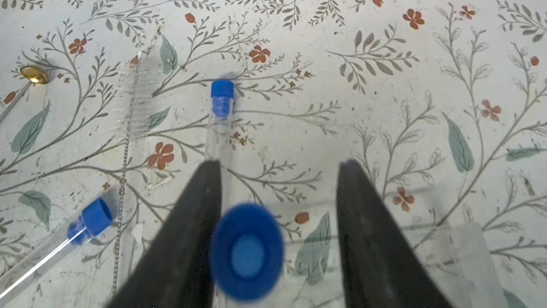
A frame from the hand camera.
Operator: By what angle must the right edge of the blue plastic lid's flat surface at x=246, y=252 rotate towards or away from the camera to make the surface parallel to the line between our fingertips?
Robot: Turn it towards the camera by 4°.
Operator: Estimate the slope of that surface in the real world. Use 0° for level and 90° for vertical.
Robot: 17°.
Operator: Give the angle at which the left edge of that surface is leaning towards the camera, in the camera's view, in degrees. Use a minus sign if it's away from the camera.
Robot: 0
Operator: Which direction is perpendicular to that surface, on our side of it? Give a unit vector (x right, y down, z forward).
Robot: [0.07, 0.05, -1.00]
